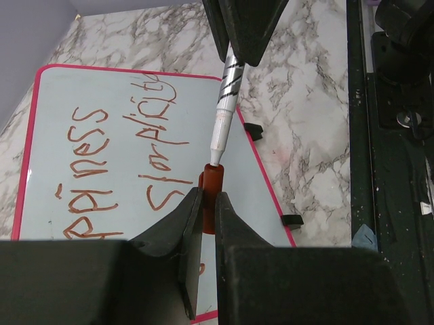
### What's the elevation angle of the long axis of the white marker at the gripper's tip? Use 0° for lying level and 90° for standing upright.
29°

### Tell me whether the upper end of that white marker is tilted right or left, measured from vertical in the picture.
Right

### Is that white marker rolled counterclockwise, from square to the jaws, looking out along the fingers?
No

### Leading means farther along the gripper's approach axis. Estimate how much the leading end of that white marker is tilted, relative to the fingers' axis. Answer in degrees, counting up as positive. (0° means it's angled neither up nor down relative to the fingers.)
45

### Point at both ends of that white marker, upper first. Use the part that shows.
(238,45) and (214,165)

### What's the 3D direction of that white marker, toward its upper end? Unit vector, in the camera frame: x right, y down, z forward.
x=0.20, y=-0.98, z=-0.08

